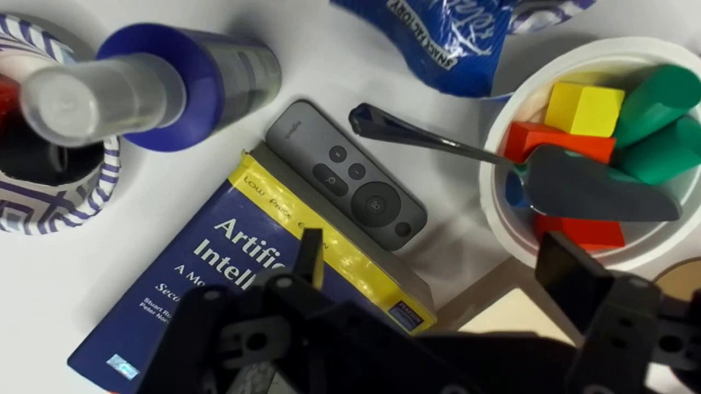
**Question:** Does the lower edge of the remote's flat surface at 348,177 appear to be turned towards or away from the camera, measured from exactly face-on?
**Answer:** Away

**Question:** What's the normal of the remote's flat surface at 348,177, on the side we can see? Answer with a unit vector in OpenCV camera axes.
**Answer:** [-0.01, 0.32, -0.95]

